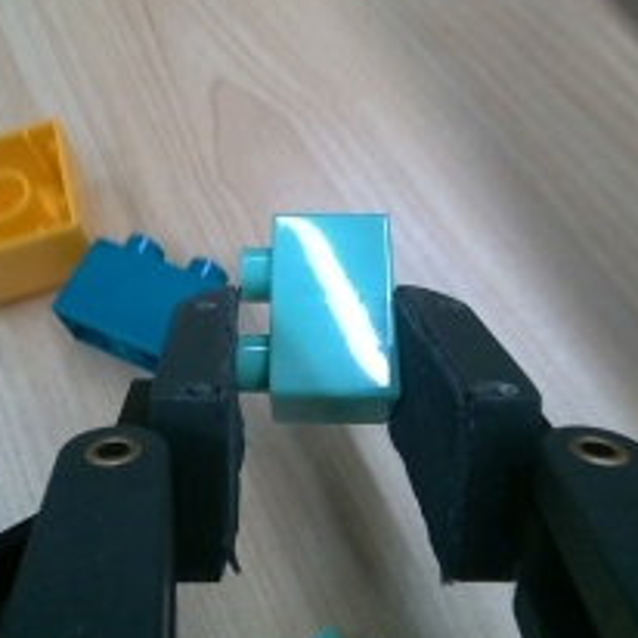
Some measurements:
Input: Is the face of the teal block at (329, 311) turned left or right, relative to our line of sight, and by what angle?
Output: right by 8 degrees
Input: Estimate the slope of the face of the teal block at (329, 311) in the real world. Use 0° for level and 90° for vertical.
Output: 9 degrees
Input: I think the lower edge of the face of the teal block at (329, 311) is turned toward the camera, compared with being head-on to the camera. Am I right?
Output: yes
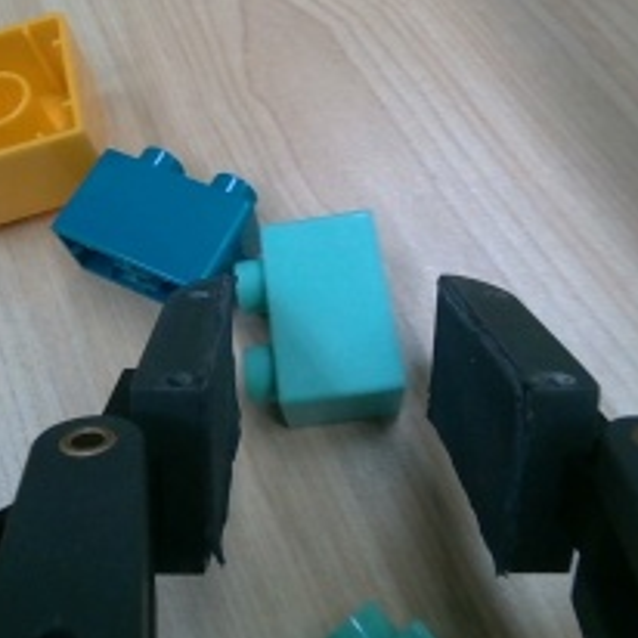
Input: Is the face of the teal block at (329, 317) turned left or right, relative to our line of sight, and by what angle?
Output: left by 3 degrees
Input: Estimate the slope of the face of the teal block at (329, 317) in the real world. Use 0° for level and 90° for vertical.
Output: 3 degrees
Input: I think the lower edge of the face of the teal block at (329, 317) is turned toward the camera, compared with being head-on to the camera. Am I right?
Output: yes
